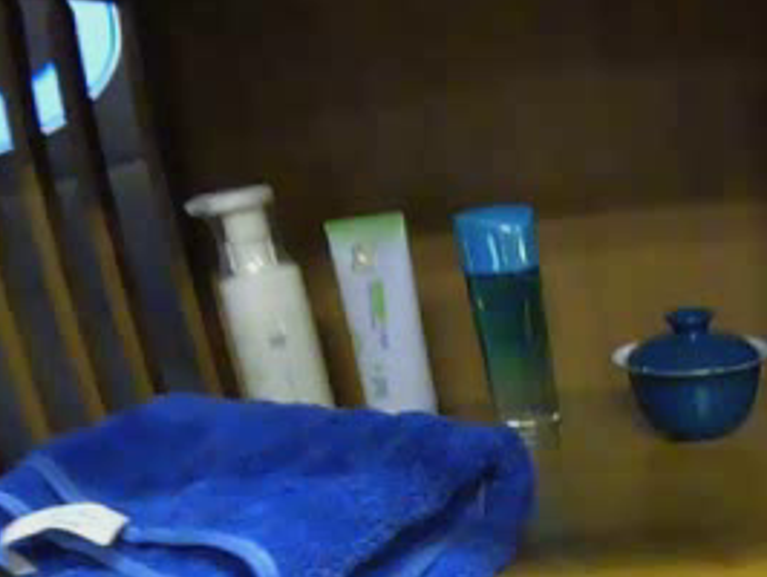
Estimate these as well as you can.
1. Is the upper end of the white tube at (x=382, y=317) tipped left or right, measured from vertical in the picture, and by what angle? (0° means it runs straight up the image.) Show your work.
Ends: upper (x=362, y=215); lower (x=403, y=419)
Result: left by 11 deg
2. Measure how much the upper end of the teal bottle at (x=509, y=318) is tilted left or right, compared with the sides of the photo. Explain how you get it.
Ends: upper (x=488, y=206); lower (x=530, y=431)
Result: left by 11 deg
